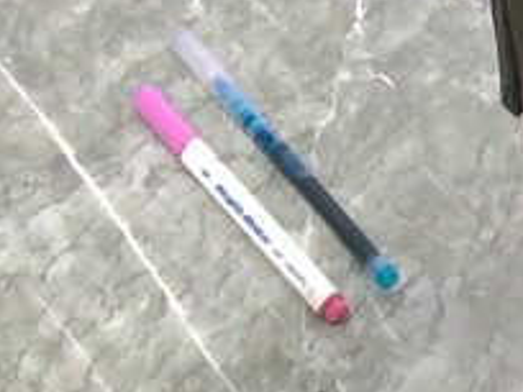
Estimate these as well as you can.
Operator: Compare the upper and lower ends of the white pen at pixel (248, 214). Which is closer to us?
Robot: Lower
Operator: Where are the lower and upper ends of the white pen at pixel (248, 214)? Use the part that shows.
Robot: (345, 320) and (137, 92)
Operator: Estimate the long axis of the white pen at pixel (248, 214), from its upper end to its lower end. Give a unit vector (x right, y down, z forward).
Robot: [0.58, 0.64, -0.50]
